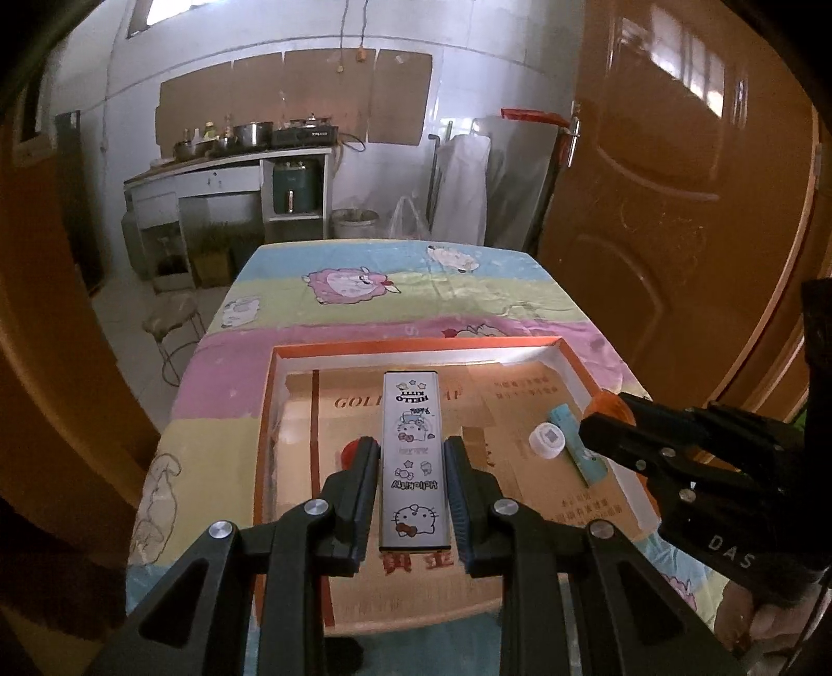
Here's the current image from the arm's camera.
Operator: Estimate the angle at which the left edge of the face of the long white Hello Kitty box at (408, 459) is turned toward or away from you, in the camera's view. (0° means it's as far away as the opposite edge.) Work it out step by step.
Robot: Normal (right, down, forward): x=0.05, y=-0.69, z=-0.73
Result: 2° toward me.
